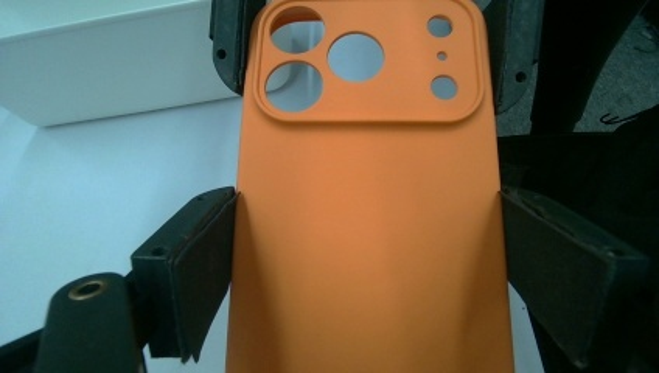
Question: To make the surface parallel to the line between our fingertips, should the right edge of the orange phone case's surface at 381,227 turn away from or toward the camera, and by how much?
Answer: Turn it 2 degrees away from the camera

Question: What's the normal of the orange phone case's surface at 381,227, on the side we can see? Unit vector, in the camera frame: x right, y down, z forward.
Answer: x=-0.04, y=-0.16, z=-0.99

